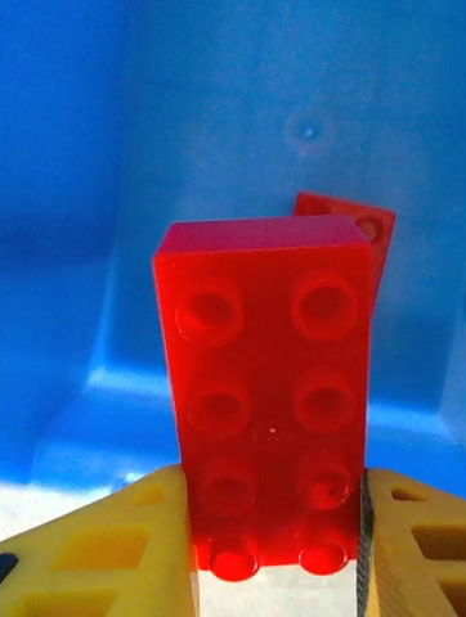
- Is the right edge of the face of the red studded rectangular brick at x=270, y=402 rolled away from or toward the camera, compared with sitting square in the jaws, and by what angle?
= 3 deg away from the camera
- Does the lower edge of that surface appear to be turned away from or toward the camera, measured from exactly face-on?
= Away from the camera
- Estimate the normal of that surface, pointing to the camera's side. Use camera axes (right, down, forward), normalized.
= [-0.03, 0.36, -0.93]
